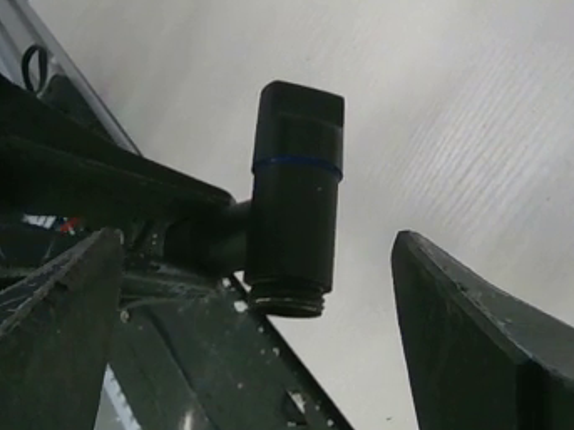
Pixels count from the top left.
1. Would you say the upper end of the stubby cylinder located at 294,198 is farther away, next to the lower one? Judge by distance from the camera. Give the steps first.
Ends: upper 303,83; lower 285,315
Axis, lower to upper (right, down, forward): x=0.08, y=-0.96, z=0.27
Result: Yep.
